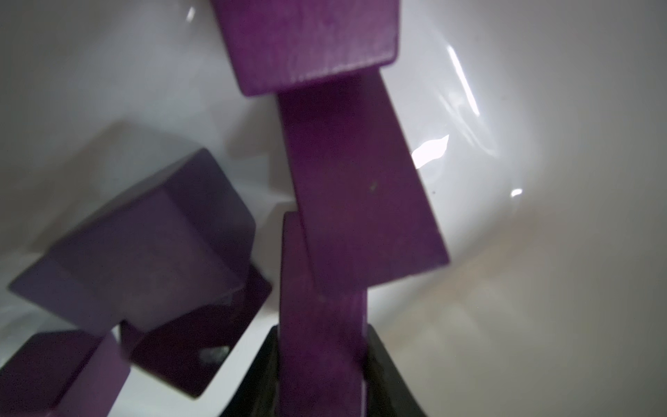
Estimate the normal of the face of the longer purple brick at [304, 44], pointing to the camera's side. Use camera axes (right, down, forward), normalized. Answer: x=0.16, y=0.50, z=-0.85
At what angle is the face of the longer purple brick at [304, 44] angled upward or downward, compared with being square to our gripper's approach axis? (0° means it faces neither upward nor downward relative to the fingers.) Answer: Down by 2°
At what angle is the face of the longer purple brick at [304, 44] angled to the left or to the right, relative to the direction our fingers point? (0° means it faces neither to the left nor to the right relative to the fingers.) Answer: Right by 7°
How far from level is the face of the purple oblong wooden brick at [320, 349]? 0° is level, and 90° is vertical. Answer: 32°
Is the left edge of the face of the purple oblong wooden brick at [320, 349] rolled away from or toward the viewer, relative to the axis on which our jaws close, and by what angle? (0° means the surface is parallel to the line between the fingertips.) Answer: 0°
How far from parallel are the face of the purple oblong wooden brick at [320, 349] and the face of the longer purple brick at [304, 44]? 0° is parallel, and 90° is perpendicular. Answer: 34°
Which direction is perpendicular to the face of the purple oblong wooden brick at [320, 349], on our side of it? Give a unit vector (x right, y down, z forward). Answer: x=0.04, y=-0.06, z=-1.00
